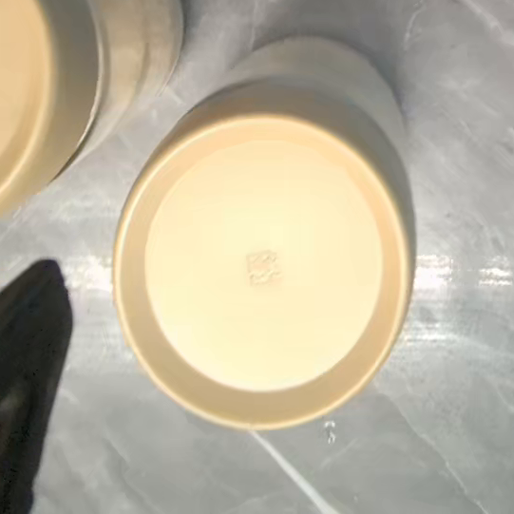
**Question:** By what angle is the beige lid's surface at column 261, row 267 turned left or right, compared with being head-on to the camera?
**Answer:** 11° left.

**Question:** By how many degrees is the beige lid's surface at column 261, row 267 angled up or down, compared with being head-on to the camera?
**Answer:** 27° down.

